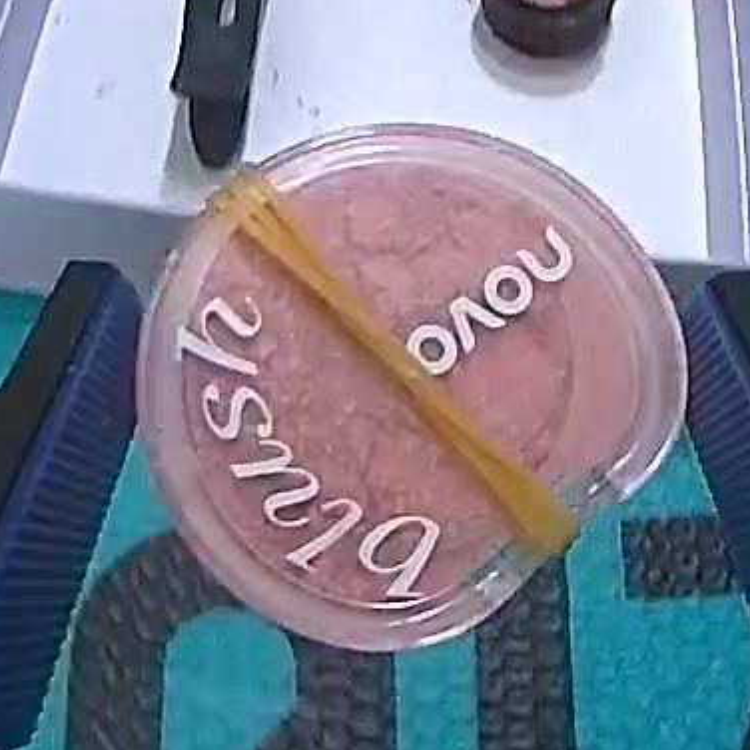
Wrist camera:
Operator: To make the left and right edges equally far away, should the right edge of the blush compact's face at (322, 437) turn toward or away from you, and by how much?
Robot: turn it 7° toward me
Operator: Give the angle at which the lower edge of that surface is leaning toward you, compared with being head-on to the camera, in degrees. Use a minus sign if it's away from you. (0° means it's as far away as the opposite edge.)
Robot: 6
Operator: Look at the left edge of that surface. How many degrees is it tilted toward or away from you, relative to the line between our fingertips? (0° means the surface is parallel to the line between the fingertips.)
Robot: 9° toward
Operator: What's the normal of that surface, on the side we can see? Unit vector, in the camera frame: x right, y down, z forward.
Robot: (0.16, -0.16, -0.98)
